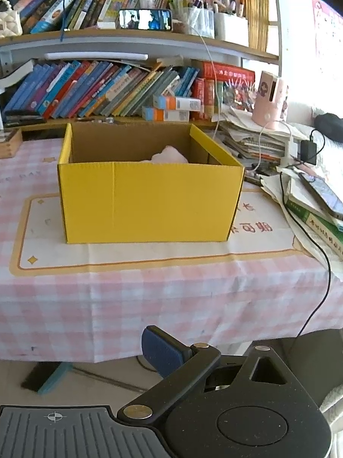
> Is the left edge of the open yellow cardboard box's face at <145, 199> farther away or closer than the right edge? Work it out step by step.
Normal (right, down, forward): (0.23, 0.58, -0.78)
Result: Closer
